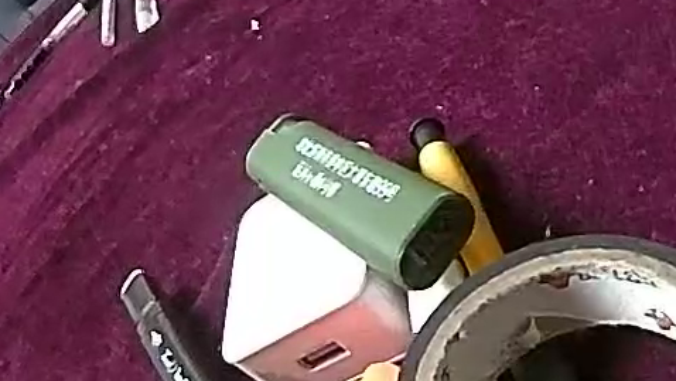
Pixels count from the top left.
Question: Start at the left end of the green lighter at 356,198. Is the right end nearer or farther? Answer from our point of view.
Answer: Nearer.

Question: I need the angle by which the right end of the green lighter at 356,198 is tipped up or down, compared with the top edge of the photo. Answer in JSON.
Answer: {"direction": "down", "degrees": 32}

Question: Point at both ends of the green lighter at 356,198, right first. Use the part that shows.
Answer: 456,259 and 258,134

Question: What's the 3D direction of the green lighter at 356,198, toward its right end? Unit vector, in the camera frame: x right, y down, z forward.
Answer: (0.46, 0.28, -0.84)

